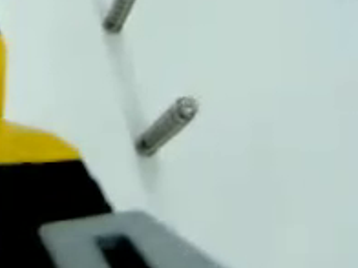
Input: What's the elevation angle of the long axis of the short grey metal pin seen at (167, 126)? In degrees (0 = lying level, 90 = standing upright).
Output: 89°.
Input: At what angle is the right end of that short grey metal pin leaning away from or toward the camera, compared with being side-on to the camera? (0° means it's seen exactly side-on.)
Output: Toward by 53°.
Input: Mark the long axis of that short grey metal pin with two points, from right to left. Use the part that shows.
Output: (194, 99) and (138, 152)
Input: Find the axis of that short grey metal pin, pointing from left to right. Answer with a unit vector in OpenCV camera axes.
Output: [0.47, -0.40, -0.79]
